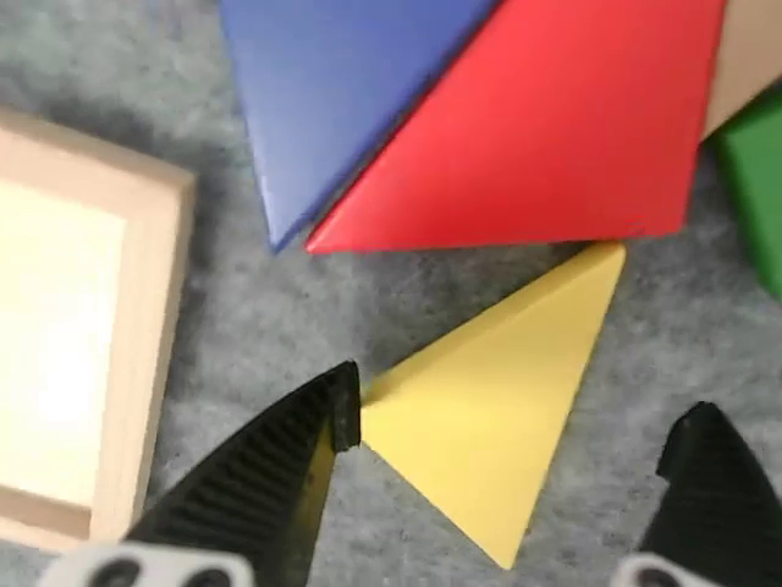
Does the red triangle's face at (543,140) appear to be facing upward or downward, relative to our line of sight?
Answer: down
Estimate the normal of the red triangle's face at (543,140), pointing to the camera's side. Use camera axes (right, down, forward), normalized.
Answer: x=-0.05, y=0.50, z=-0.86
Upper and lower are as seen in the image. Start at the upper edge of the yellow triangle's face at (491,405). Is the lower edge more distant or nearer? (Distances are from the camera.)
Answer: more distant
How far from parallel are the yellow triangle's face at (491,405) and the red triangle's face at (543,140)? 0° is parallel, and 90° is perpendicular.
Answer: 2°
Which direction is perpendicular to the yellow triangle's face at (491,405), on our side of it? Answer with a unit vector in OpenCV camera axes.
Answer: x=-0.02, y=0.53, z=-0.85
